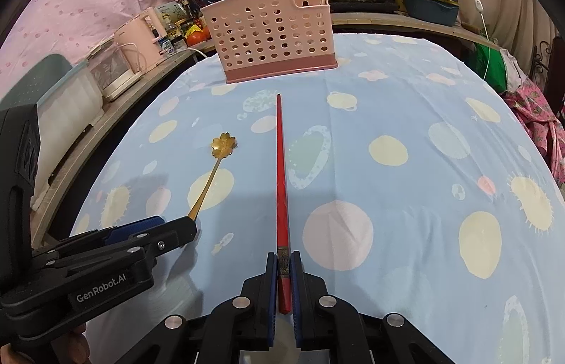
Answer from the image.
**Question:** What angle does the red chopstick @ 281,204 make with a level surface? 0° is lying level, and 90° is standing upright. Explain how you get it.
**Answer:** Ends: upper 278,94; lower 285,314
Axis, lower to upper (right, down, forward): x=-0.03, y=-0.73, z=0.68
Up: x=-0.22, y=-0.63, z=-0.75
Result: 3 degrees

